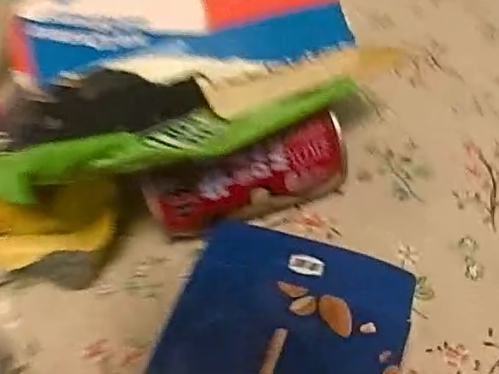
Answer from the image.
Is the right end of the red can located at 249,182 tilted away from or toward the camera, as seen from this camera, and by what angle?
6 degrees away from the camera
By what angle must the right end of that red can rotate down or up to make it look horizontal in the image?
turn it 19 degrees down
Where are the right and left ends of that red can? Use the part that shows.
348,150 and 151,216
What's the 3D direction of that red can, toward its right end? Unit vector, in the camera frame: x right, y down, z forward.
x=0.94, y=-0.32, z=0.09
